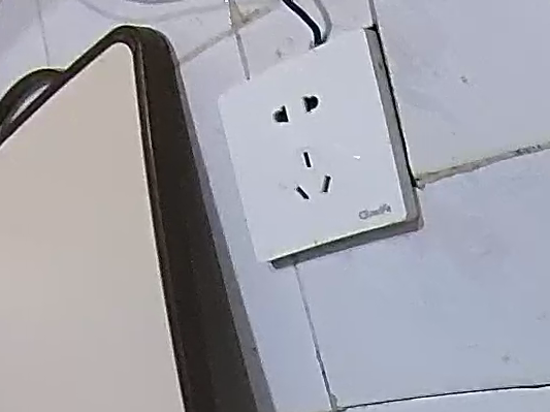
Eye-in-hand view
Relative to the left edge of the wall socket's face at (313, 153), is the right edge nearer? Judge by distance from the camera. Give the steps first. Normal (right, down, forward): (-0.67, 0.07, -0.74)
Result: yes
